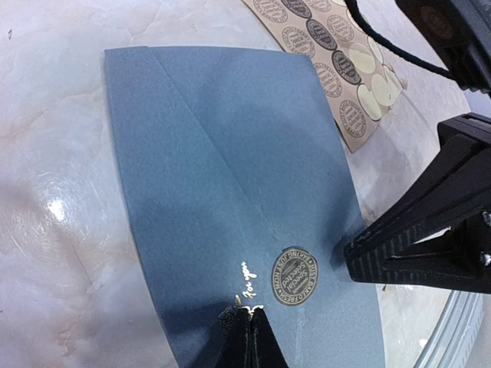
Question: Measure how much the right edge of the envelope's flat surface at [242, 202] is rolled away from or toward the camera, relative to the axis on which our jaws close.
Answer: away by 28 deg

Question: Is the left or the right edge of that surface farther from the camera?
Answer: right

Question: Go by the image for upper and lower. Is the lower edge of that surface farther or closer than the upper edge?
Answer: closer

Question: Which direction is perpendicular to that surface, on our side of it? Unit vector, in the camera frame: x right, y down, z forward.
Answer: [0.46, -0.19, -0.87]

